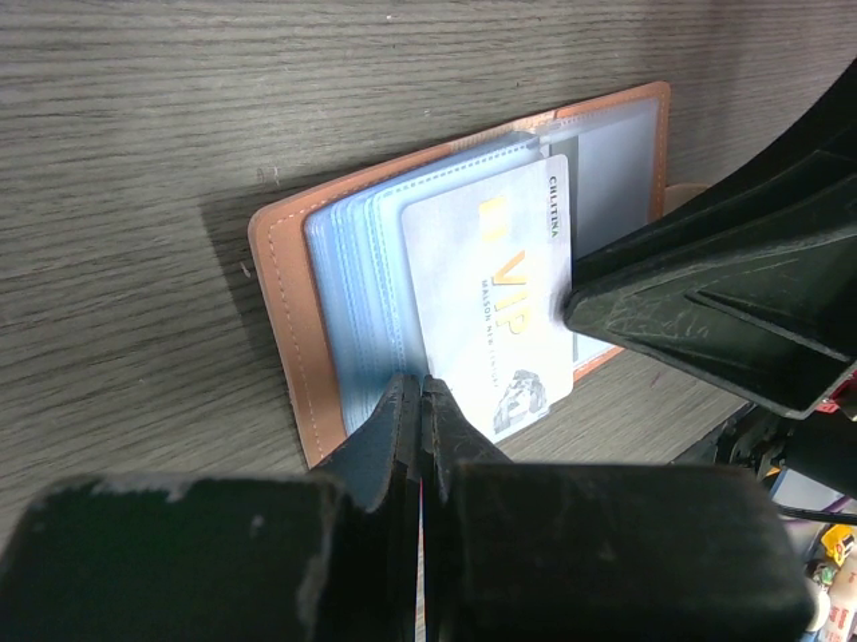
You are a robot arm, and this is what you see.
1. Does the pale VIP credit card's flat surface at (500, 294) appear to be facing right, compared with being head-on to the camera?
yep
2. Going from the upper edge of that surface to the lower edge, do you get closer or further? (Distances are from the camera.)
further
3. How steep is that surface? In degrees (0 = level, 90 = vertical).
5°
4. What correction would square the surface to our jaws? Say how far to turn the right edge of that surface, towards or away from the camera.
turn it towards the camera by 30°
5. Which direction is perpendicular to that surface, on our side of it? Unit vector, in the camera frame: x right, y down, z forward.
(0.51, 0.35, -0.78)
